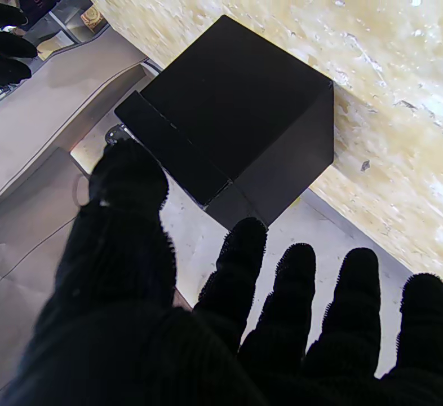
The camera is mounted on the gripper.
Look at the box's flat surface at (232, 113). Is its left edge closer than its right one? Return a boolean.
false
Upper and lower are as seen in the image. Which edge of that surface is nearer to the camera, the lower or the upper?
lower
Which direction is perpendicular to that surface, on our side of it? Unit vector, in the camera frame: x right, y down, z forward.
(-0.30, -0.33, -0.89)
